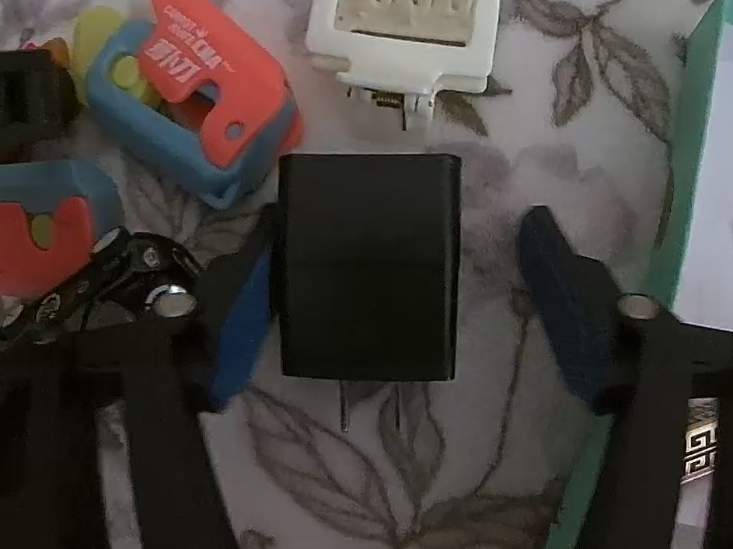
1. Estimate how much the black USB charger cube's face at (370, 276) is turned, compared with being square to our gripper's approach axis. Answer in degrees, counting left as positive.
0
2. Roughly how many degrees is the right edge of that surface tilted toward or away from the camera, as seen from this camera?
toward by 4°
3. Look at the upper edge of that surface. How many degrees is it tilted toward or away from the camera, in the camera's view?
toward by 1°
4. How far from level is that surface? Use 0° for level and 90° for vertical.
6°
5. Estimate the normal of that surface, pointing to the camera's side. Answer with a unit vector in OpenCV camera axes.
x=-0.07, y=0.02, z=-1.00
